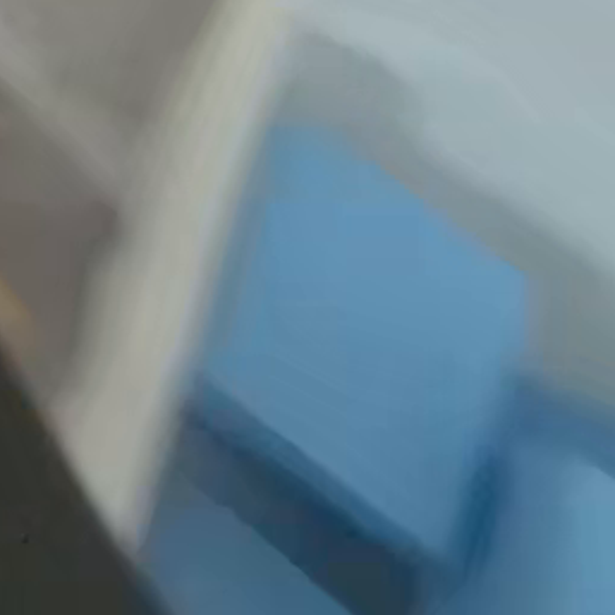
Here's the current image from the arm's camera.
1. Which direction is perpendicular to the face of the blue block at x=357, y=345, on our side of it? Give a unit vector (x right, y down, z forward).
(0.38, -0.10, -0.92)
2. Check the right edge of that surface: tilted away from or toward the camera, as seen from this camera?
away from the camera
